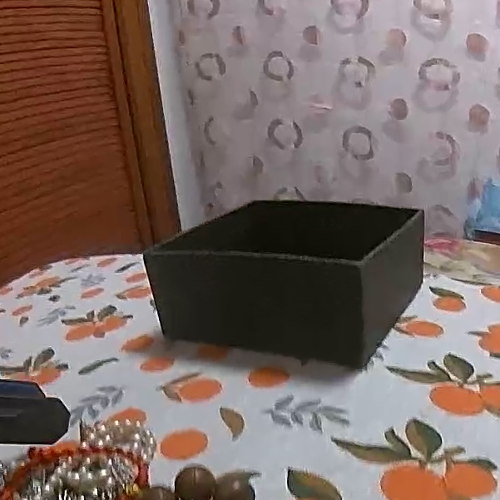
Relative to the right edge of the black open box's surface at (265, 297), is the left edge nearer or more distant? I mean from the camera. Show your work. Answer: Normal (right, down, forward): [-0.49, 0.33, -0.81]
Result: more distant
